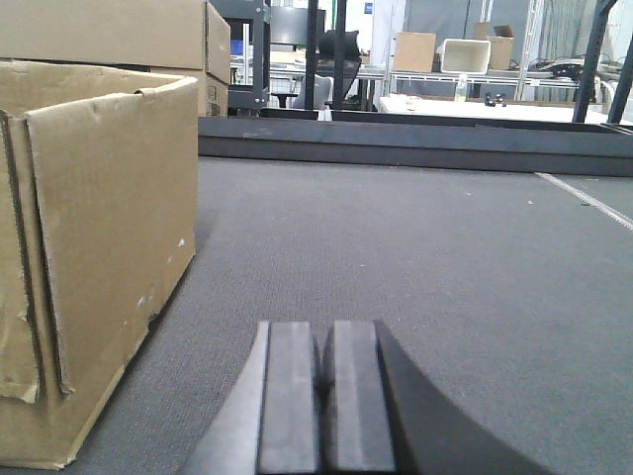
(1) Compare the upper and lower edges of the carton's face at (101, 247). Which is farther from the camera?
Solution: The lower edge
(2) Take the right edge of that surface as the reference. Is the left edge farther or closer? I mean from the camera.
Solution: Closer
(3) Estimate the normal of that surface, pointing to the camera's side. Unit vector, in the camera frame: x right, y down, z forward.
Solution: x=1.00, y=0.09, z=0.02
